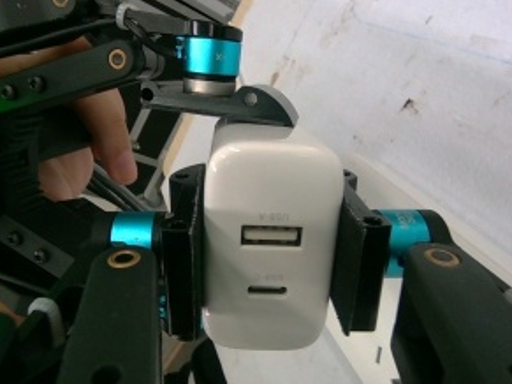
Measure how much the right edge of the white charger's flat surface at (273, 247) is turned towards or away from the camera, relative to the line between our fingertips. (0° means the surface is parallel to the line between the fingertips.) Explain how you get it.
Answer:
Normal (right, down, forward): x=0.08, y=0.28, z=-0.96
Line between the fingertips: x=0.99, y=0.00, z=0.10
Result: 1° towards
